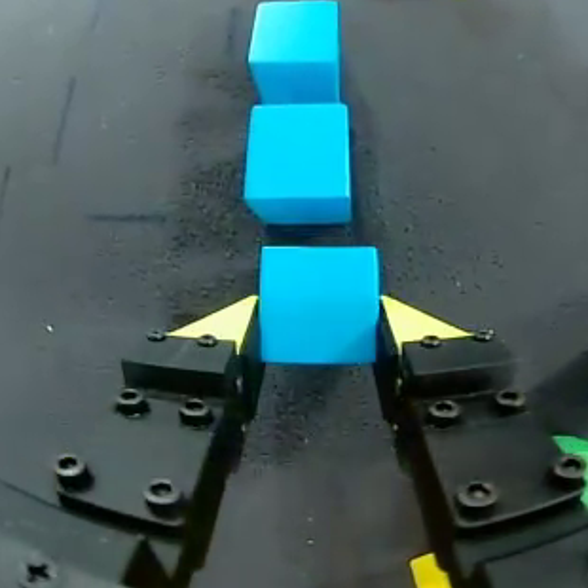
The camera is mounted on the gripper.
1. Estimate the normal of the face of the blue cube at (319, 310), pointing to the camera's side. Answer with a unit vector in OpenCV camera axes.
(-0.10, -0.03, -0.99)
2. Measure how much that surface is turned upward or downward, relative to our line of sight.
0°
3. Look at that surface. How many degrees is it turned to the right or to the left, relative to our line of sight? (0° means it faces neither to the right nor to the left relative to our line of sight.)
2° to the left
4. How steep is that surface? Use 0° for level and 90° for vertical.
3°
